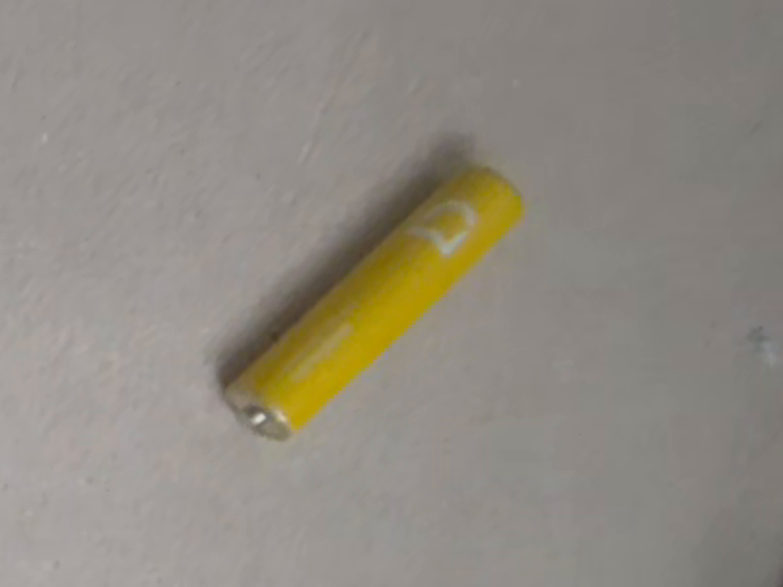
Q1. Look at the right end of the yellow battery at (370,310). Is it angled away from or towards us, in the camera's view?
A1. away from us

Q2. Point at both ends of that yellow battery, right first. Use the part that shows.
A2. (511,185) and (245,421)

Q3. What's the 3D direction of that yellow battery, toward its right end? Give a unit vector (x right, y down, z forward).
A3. x=0.63, y=-0.64, z=0.44

